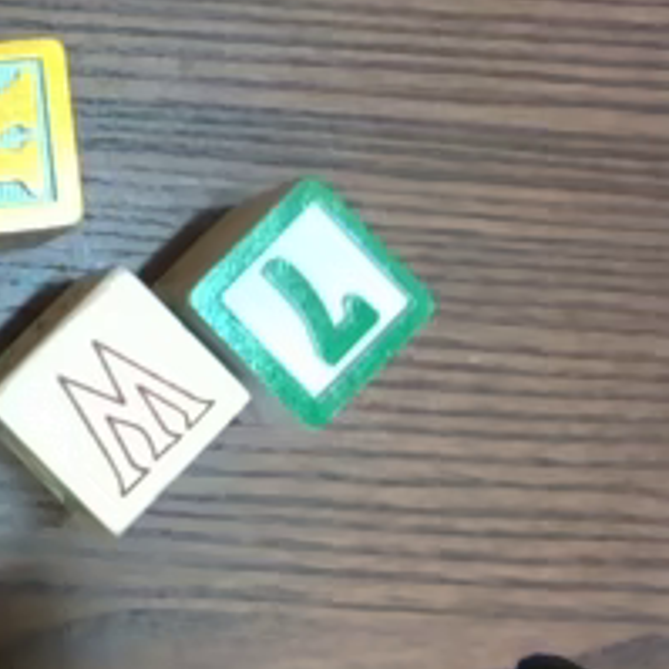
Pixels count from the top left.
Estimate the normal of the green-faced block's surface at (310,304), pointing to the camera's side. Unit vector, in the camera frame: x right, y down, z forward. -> x=0.42, y=-0.04, z=-0.91
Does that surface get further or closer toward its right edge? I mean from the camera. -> Further
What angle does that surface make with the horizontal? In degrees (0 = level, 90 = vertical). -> 1 degree
